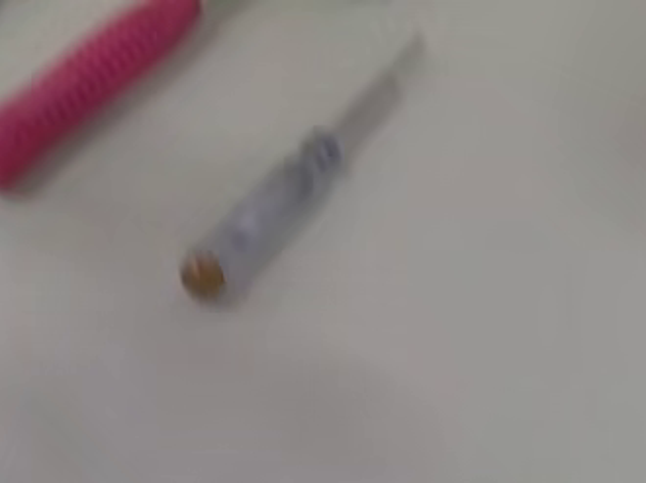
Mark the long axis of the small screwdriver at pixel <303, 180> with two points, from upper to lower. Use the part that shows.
<430, 45> and <194, 297>
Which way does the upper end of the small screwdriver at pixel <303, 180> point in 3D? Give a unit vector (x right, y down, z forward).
(0.49, -0.56, 0.67)
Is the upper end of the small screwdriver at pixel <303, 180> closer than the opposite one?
nope
